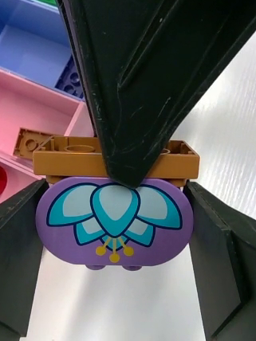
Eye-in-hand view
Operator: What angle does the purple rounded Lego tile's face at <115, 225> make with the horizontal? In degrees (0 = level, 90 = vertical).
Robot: 26°
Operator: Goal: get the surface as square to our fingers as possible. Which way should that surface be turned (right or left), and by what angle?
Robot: turn it 1° left
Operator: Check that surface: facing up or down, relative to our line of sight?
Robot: down
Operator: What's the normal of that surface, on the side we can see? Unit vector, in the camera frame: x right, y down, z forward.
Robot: [0.02, 0.27, -0.96]
